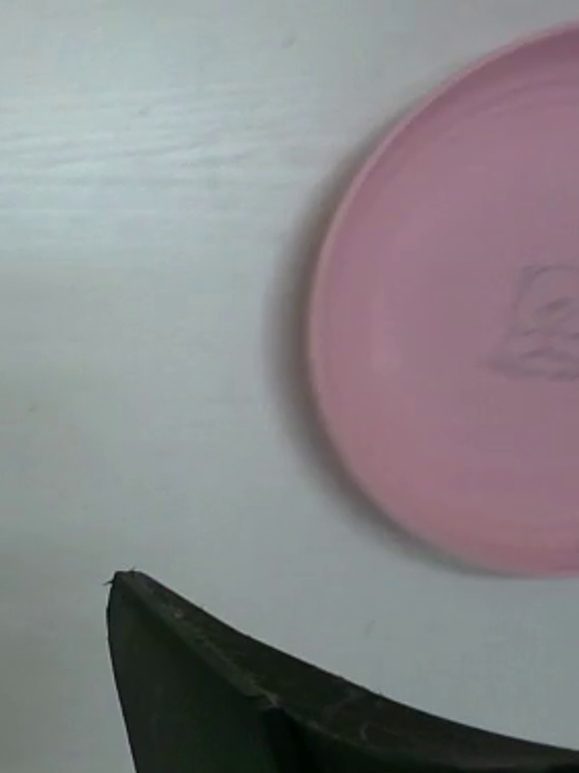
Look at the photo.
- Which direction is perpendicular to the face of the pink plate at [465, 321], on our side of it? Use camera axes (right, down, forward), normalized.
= x=0.33, y=0.05, z=-0.94
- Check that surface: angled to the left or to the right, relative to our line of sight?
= to the right
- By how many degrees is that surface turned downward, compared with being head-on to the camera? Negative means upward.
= 0
